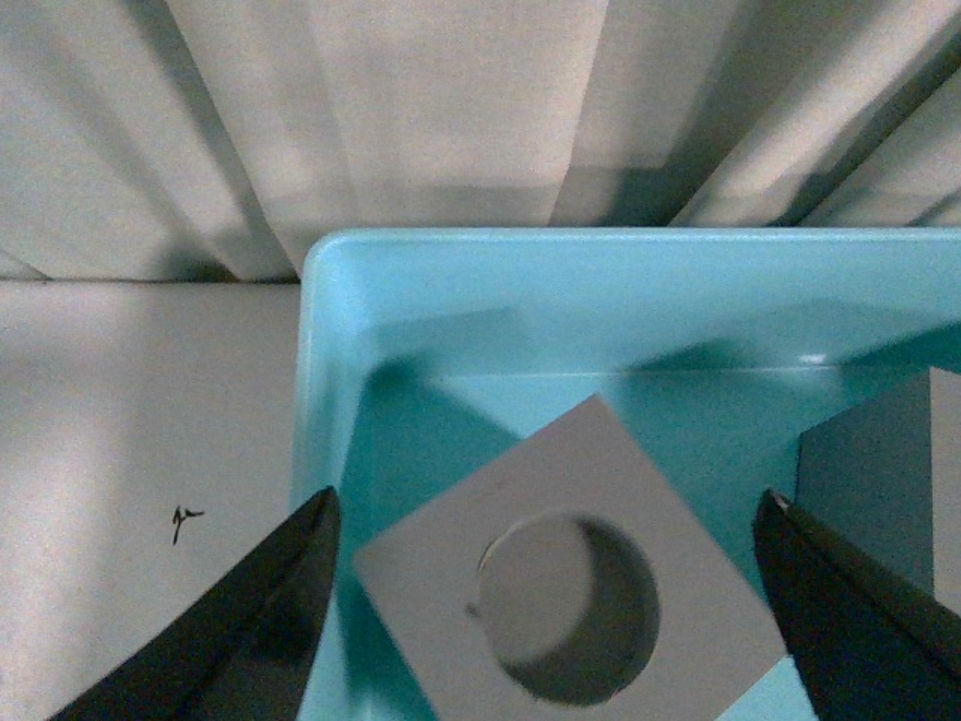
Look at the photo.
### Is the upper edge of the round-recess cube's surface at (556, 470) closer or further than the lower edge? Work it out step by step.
Normal (right, down, forward): (0.03, -0.42, -0.91)
Result: Further.

